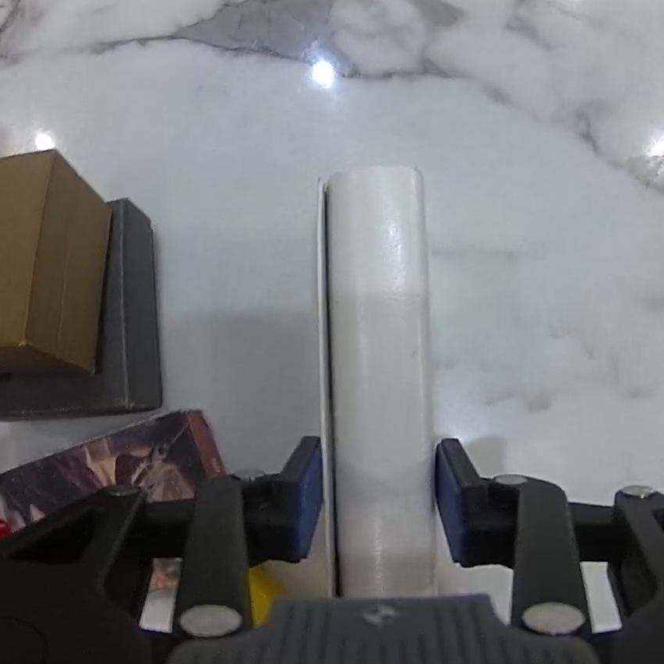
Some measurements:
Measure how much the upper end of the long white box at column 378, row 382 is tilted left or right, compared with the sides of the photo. Left by 2 degrees.
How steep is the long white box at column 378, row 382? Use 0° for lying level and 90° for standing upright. 3 degrees.
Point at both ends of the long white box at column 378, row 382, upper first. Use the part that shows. column 372, row 166 and column 385, row 597
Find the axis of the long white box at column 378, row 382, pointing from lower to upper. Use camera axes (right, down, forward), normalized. (-0.01, -0.98, 0.19)
